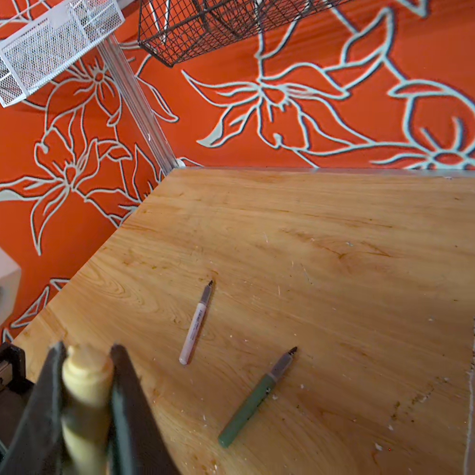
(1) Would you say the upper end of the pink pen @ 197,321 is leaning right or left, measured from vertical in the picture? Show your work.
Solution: Ends: upper 211,280; lower 182,364
Result: Right.
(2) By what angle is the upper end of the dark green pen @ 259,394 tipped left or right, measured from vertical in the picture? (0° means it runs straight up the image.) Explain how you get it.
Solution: Ends: upper 296,346; lower 220,444
Result: Right by 38°.
